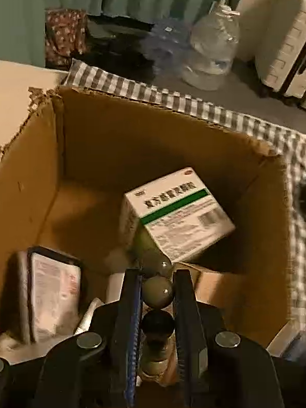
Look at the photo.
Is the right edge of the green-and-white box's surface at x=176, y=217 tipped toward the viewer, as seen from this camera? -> no
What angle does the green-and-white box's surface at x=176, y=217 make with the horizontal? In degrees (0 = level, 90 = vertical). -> 4 degrees
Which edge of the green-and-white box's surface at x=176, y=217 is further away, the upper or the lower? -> upper
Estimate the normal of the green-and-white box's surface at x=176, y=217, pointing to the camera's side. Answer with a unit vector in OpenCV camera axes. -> x=0.18, y=-0.47, z=-0.87
